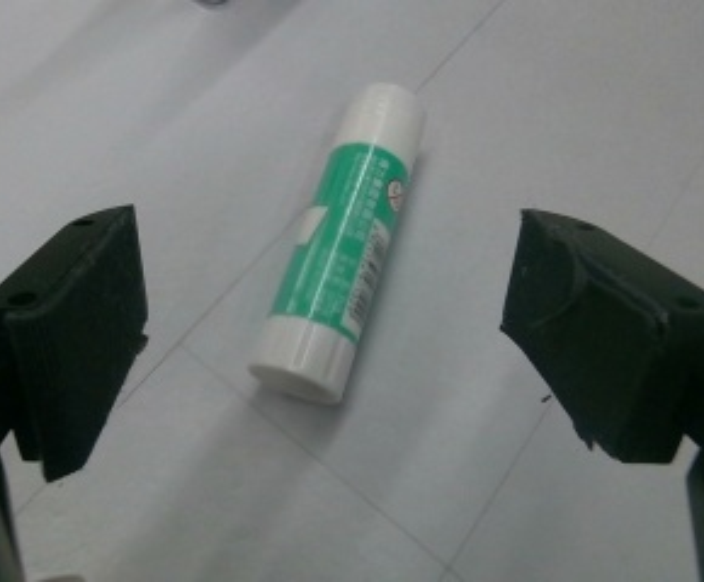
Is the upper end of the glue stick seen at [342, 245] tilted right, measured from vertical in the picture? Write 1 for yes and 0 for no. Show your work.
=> Ends: upper [396, 85]; lower [291, 396]
Result: 1
